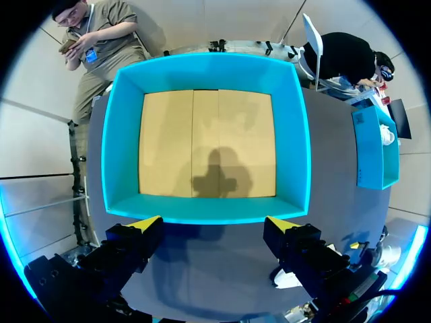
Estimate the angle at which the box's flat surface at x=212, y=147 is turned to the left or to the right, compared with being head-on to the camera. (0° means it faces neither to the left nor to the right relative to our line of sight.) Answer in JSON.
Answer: {"direction": "none", "degrees": 0}
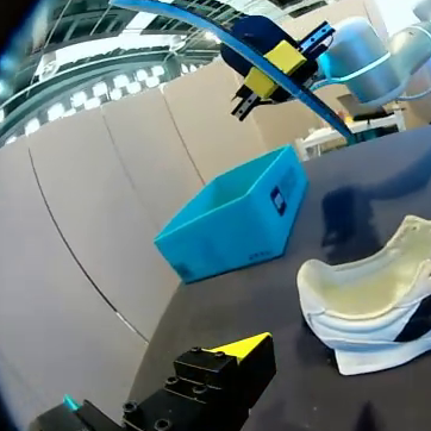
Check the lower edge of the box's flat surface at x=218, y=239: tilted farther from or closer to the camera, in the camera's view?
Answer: Farther.
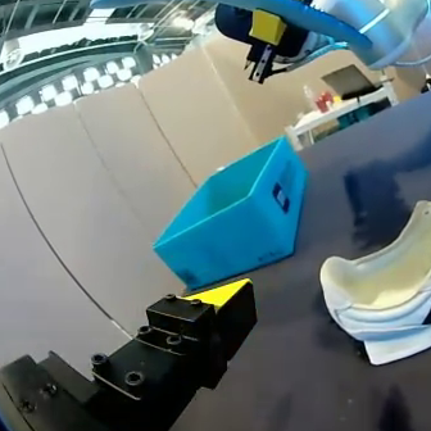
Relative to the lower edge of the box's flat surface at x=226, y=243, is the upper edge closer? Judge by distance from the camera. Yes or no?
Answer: Yes.
